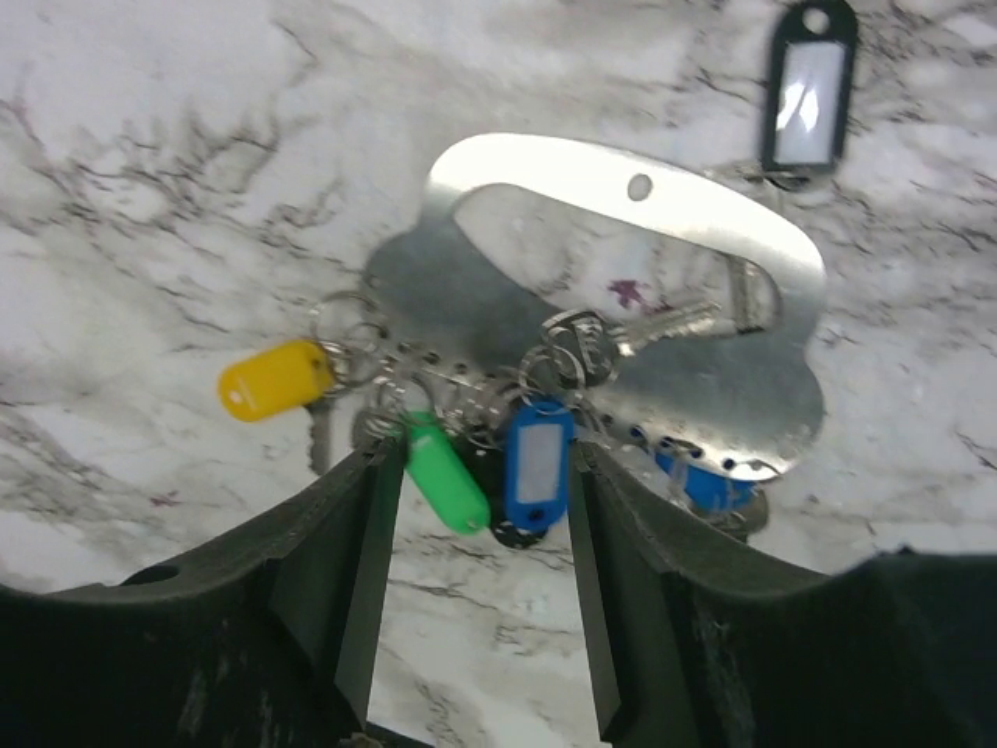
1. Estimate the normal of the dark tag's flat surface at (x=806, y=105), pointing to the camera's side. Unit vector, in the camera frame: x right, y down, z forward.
[-0.21, 0.28, -0.94]
